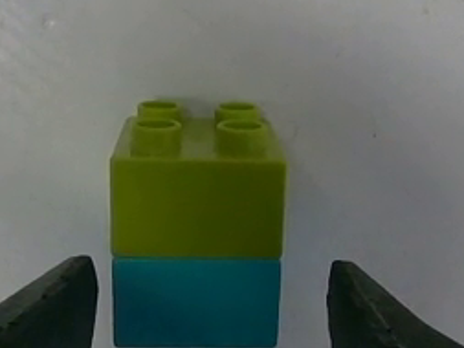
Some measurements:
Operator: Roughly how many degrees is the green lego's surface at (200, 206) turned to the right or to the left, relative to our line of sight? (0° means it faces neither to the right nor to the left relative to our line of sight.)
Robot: 0 degrees
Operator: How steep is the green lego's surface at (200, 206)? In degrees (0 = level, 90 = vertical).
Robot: 3 degrees
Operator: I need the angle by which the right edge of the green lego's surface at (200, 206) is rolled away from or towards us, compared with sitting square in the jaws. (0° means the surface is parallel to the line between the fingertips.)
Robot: Away from us by 3 degrees
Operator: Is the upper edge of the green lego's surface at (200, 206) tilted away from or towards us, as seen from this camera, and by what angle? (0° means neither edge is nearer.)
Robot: Towards us by 18 degrees
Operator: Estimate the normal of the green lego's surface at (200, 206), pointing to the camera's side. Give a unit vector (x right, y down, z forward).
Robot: [0.04, 0.26, -0.96]
